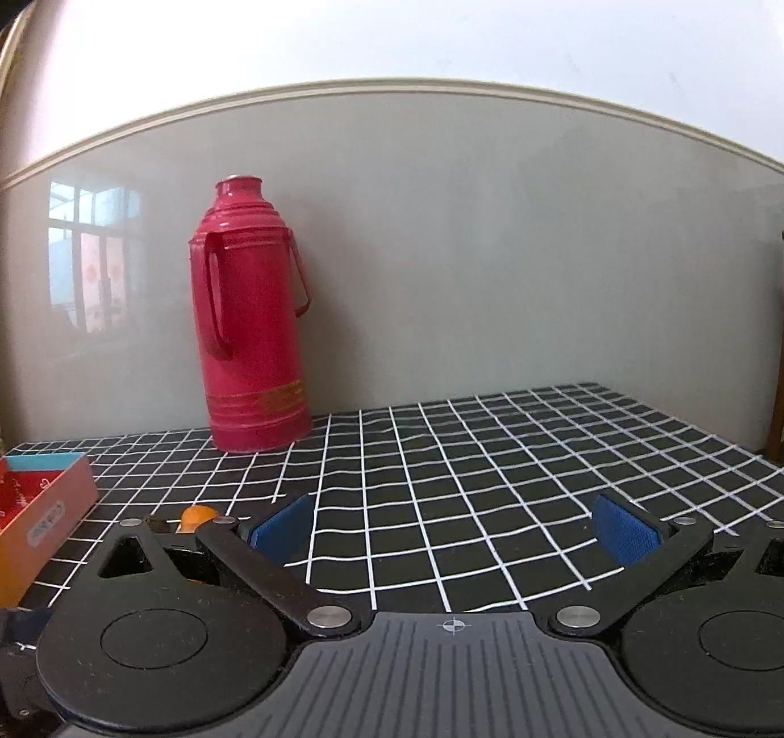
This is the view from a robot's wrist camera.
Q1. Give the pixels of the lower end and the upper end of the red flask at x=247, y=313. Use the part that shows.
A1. x=261, y=450 and x=247, y=175

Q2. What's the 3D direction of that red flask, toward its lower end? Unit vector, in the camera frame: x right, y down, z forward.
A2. [0.04, 0.98, 0.18]

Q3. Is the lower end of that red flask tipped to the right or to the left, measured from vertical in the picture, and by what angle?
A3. Right by 3 degrees.

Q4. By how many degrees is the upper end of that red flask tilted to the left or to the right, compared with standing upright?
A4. Right by 3 degrees.

